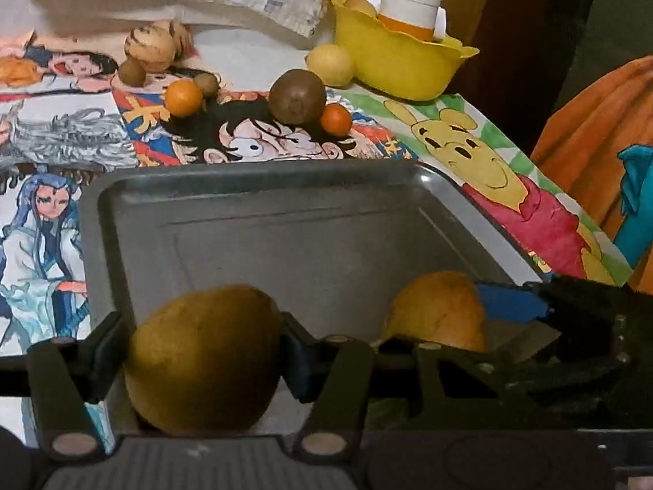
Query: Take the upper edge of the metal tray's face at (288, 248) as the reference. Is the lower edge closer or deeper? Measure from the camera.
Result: Closer.
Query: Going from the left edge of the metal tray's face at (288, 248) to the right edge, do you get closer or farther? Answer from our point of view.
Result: Farther.
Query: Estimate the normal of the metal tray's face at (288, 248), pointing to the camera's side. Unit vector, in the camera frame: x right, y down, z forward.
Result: [0.32, -0.70, -0.64]
